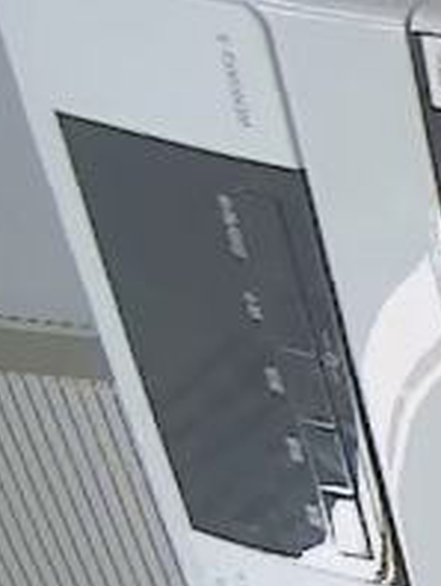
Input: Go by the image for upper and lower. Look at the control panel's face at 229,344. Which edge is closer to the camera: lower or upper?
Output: The upper edge.
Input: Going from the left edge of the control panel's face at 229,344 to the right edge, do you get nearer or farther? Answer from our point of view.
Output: Nearer.
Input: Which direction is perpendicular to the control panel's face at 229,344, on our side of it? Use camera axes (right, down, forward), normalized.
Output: (-0.64, 0.45, -0.62)
